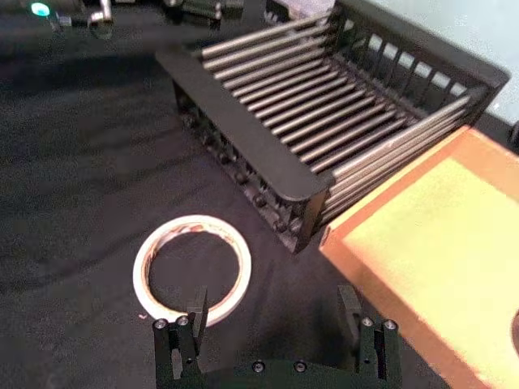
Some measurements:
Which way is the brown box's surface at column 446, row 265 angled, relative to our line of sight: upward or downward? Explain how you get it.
Normal (right, down, forward): x=0.02, y=-0.60, z=-0.80
Result: up

